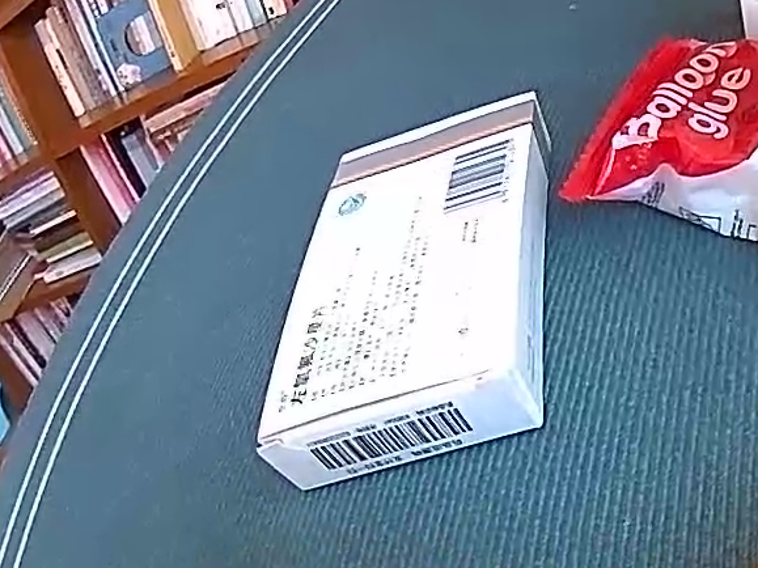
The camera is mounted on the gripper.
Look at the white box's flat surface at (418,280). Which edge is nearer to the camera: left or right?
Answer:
The right edge
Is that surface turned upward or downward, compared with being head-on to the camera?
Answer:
Upward
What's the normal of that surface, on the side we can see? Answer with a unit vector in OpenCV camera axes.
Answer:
(-0.46, -0.69, -0.56)
